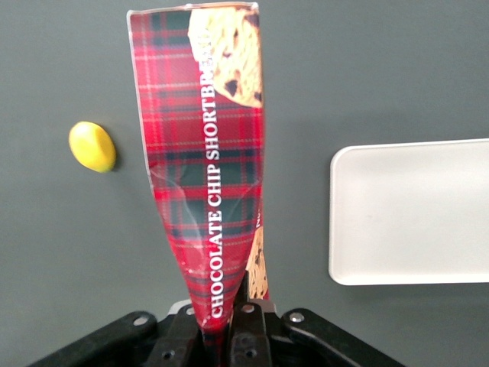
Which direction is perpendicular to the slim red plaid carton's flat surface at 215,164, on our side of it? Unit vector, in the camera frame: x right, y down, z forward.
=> [0.07, 0.08, -0.99]
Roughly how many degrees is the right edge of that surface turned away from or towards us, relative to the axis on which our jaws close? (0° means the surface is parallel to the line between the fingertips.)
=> 4 degrees away from us
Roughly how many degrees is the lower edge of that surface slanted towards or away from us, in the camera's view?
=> 1 degree away from us
